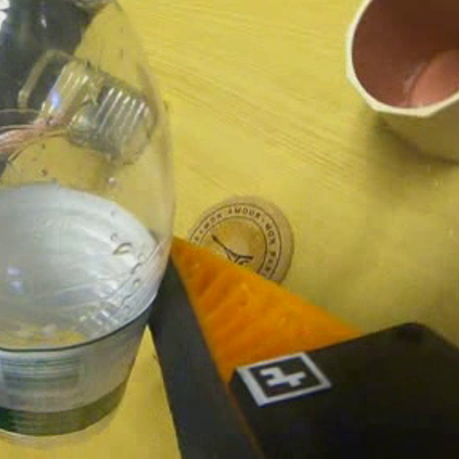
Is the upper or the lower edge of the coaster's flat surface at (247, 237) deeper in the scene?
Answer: Upper.
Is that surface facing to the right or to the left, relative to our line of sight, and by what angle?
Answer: 40° left.
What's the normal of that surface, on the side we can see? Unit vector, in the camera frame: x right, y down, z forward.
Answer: [-0.65, -0.24, -0.72]
